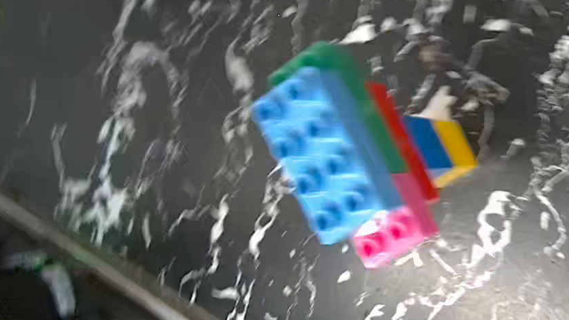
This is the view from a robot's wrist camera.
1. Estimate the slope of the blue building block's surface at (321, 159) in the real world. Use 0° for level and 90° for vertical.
2°
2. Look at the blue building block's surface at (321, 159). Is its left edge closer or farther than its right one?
farther
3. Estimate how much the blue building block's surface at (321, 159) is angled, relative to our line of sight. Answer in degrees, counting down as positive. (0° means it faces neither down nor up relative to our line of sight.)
1
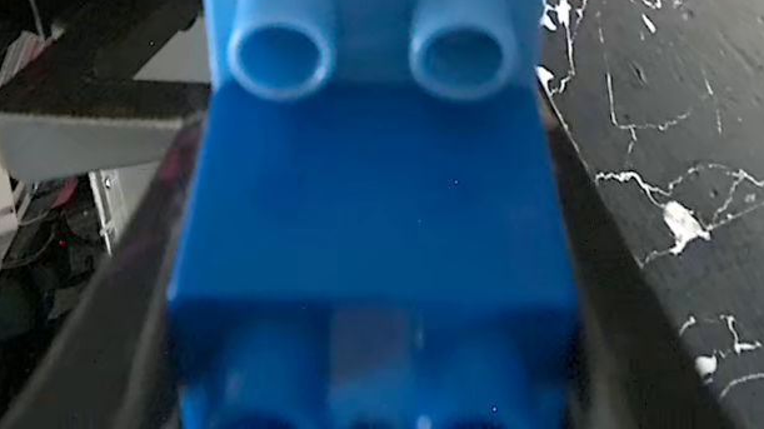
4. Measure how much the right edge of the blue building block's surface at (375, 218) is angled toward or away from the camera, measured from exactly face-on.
toward the camera by 1°
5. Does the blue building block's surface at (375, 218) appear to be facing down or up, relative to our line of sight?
up
